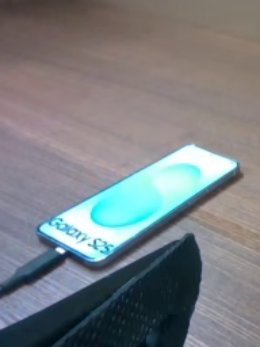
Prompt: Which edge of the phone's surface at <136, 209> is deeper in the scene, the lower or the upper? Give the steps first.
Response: Normal (right, down, forward): [-0.16, -0.83, -0.54]
Result: Upper.

